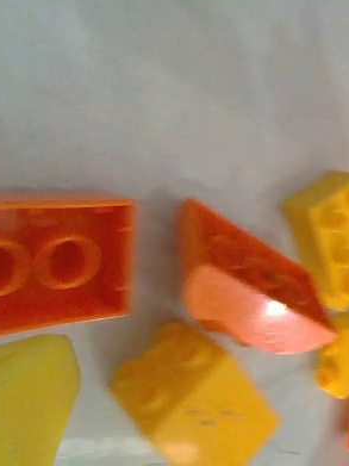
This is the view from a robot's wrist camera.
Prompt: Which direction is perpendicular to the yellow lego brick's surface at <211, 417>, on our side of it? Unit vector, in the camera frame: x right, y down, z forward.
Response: x=0.42, y=0.17, z=-0.89

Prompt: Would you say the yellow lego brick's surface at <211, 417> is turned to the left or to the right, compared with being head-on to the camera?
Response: right

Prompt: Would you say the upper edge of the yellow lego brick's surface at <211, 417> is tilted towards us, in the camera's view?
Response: yes

